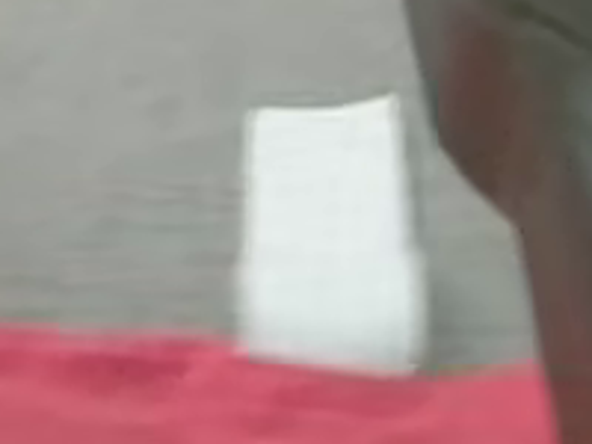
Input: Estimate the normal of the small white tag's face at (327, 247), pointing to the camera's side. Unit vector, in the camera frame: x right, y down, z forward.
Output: (-0.02, -0.68, -0.74)
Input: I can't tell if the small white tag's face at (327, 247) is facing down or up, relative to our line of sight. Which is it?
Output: Up
